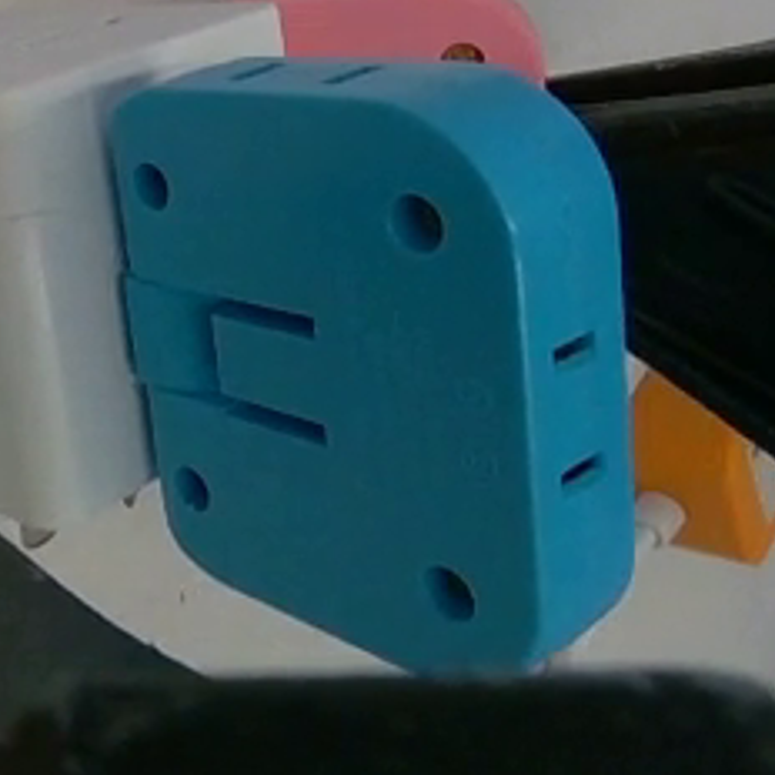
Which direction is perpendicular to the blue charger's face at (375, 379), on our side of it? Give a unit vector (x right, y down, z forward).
x=-0.59, y=0.33, z=-0.73
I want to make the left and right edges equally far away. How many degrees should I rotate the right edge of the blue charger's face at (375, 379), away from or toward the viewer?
turn it away from the viewer by 39 degrees
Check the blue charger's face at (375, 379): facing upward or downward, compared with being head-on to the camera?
down
